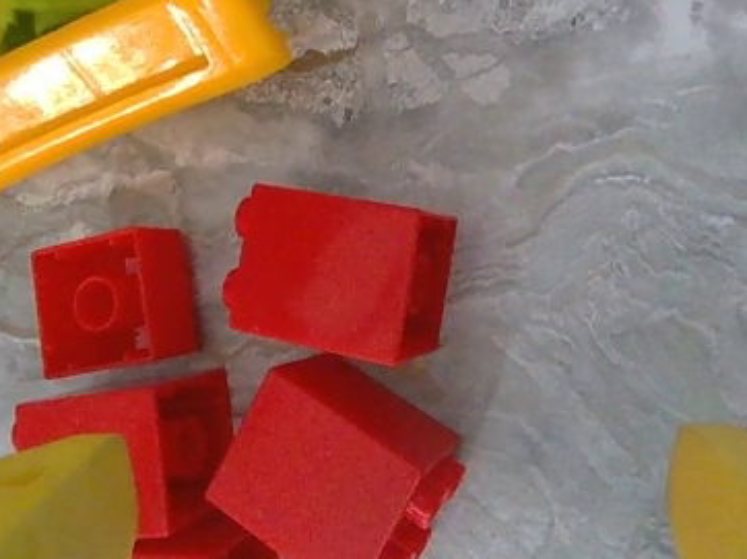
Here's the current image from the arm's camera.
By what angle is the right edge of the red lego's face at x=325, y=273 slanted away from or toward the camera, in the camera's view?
23° toward
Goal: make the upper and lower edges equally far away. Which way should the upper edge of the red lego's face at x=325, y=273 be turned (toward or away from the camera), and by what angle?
Turn it 1° away from the camera
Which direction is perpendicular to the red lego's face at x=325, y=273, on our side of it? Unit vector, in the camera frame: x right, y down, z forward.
[-0.33, 0.03, -0.94]
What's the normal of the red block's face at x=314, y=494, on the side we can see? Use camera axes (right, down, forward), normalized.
[-0.33, 0.04, -0.94]
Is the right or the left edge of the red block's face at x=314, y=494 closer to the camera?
Right
